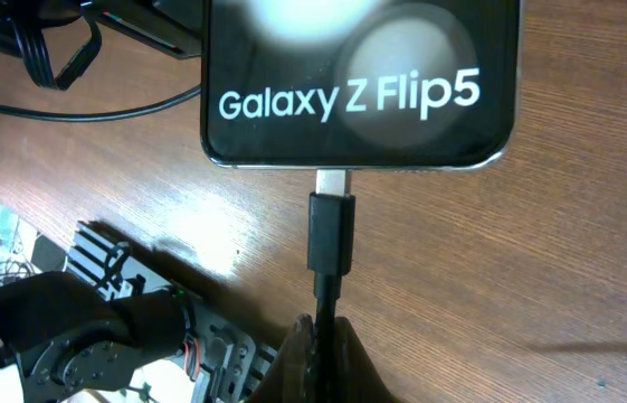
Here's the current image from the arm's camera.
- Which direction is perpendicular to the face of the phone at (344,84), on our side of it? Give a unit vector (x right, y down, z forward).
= (-0.41, 0.02, -0.91)
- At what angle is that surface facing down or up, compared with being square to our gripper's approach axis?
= 23° up
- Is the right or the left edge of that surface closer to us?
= the right edge
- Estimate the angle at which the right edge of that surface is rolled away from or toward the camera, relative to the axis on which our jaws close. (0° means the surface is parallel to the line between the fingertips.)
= 22° toward the camera
